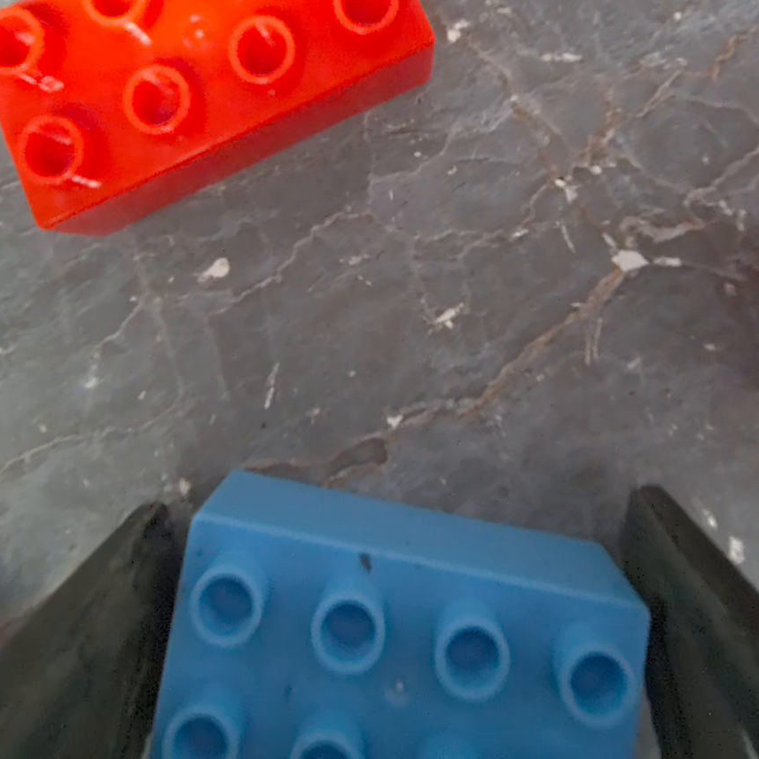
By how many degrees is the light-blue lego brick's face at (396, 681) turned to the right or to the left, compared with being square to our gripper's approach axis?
1 deg right
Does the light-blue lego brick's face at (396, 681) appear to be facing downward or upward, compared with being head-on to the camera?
down
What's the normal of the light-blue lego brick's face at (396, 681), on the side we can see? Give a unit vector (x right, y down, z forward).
(-0.02, 0.12, -0.99)
